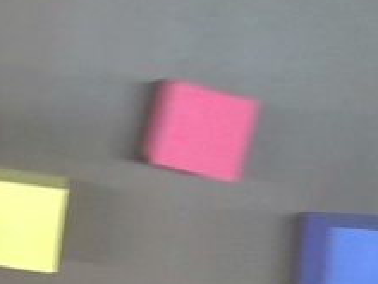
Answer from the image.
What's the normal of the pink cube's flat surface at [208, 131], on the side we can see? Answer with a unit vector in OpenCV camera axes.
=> [0.15, 0.09, -0.98]
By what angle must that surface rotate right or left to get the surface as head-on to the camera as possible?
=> Turn it left by 10°.
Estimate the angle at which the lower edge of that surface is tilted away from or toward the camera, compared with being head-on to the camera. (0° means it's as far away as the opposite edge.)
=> Away from the camera by 4°.
